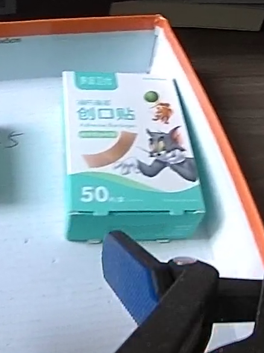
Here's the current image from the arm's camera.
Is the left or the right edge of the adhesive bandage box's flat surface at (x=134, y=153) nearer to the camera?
Left
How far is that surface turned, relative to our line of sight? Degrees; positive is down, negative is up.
-38
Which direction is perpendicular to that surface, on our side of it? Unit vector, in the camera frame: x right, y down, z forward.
[0.19, -0.57, -0.80]
